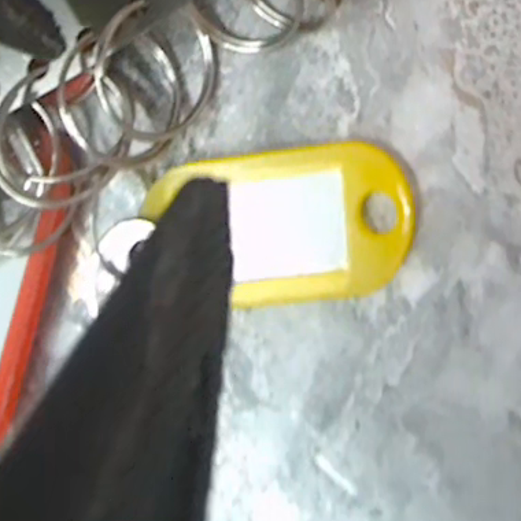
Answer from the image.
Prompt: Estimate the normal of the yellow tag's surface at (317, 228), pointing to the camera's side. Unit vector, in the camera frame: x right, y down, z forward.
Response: (-0.27, 0.13, -0.95)

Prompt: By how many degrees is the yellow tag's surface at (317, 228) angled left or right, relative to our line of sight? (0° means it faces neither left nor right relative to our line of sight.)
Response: left by 13°

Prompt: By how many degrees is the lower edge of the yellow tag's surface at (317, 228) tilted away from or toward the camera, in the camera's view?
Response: away by 6°

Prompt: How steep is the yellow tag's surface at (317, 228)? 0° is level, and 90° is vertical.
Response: 1°

